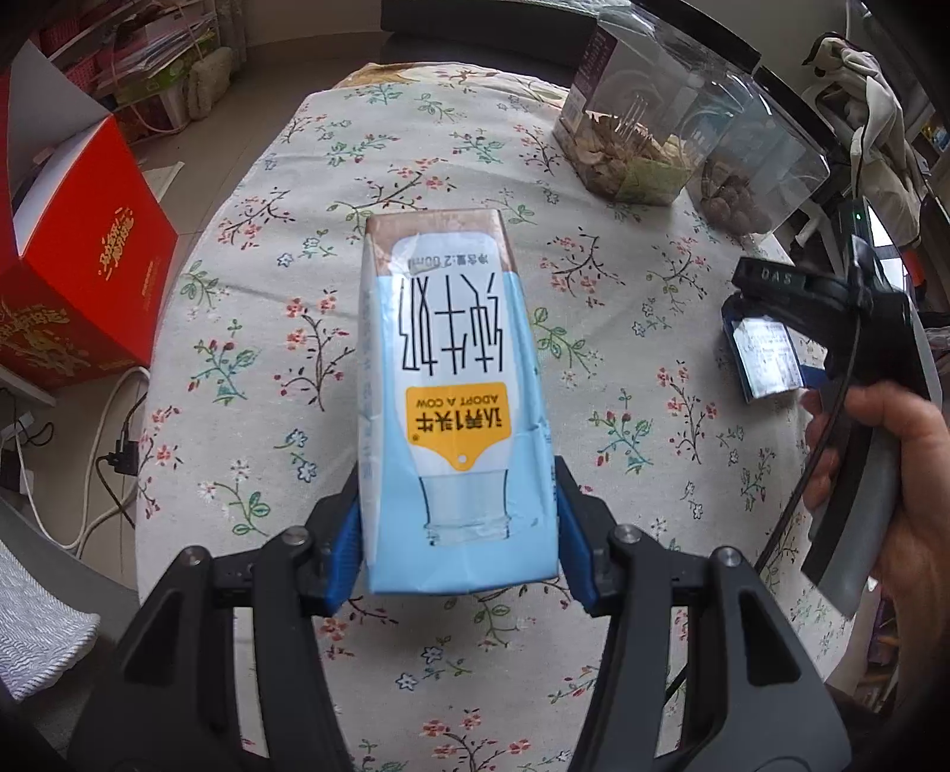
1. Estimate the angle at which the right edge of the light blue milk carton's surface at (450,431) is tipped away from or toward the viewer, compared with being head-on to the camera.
away by 2°
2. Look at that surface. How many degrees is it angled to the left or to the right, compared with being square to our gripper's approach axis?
right by 3°
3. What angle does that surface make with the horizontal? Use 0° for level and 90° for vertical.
7°
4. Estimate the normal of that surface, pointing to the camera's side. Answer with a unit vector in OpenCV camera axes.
[0.09, -0.23, -0.97]
